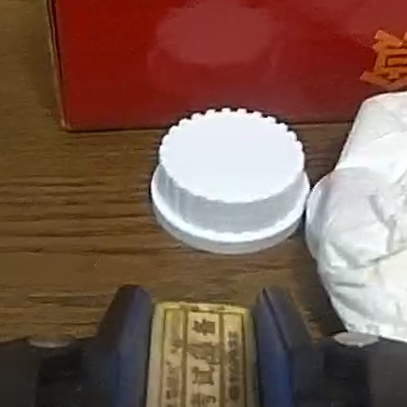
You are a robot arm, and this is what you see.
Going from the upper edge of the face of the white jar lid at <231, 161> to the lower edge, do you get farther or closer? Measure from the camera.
Closer
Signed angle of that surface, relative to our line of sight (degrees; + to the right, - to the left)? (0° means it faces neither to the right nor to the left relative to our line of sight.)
3
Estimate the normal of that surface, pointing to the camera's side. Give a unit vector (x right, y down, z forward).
(0.02, -0.72, -0.70)
